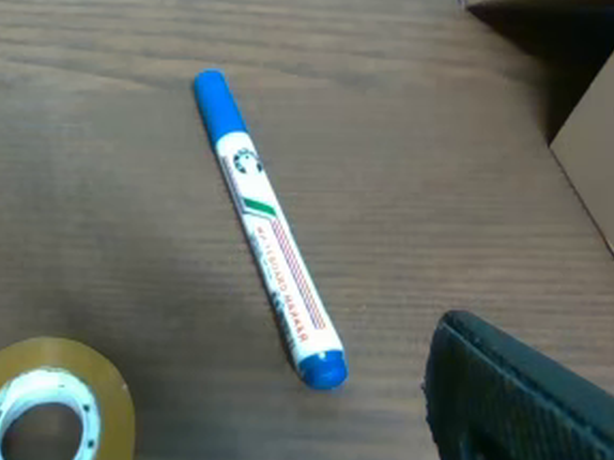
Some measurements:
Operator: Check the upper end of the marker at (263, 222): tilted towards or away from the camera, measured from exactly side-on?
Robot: Away.
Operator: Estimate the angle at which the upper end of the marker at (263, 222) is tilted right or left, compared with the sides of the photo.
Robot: 22° left.
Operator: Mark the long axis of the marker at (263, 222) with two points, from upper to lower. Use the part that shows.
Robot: (203, 72) and (330, 389)
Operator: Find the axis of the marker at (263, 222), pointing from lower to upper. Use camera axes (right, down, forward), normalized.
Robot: x=-0.34, y=-0.81, z=0.48
